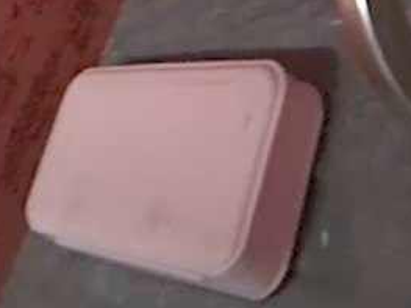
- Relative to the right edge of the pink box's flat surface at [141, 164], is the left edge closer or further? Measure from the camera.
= further
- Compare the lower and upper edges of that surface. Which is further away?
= the upper edge
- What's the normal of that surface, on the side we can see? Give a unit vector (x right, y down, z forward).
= (-0.76, -0.36, -0.54)
